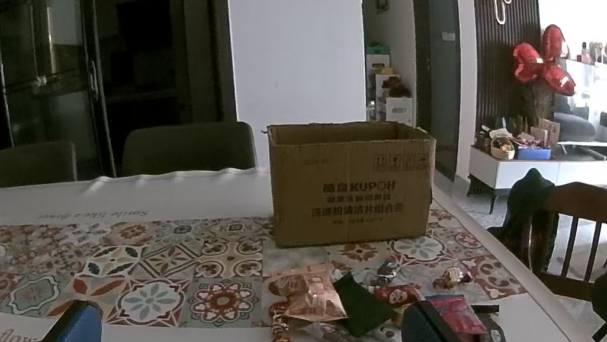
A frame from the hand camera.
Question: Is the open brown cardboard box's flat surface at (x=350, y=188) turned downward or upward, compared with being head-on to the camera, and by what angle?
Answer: downward by 22°

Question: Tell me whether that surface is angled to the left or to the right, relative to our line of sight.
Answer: to the right

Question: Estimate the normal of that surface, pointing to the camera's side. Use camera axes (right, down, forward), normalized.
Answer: (0.10, 0.32, -0.94)

